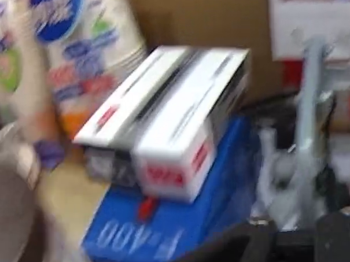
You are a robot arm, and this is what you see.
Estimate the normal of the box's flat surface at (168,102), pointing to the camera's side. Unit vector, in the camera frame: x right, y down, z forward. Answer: x=-0.21, y=-0.81, z=-0.55
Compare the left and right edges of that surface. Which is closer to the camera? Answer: The right edge
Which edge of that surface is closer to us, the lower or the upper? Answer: The lower edge
